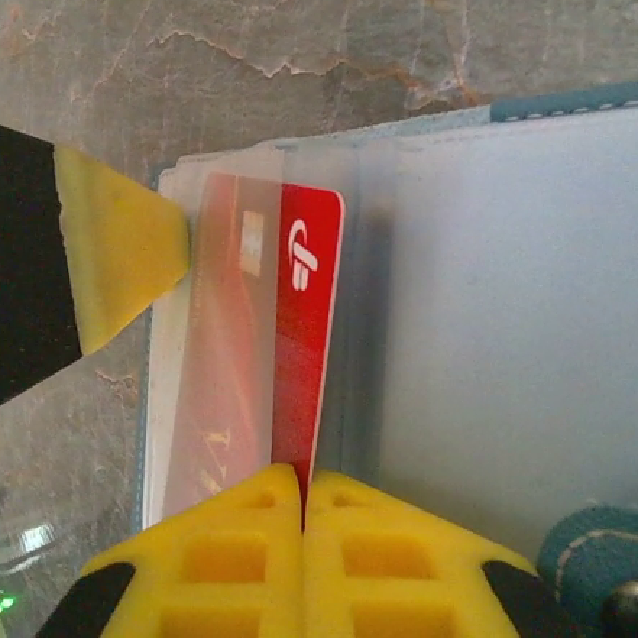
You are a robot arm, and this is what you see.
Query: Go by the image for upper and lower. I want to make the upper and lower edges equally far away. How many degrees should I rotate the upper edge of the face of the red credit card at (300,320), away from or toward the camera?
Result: Turn it 7° away from the camera.
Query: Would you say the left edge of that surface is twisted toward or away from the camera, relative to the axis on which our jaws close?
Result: Away from the camera.
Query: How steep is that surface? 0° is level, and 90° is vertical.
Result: 16°.
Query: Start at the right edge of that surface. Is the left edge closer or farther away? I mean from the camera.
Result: Farther away.
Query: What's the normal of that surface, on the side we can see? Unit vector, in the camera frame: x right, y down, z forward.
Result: (-0.87, 0.05, -0.48)
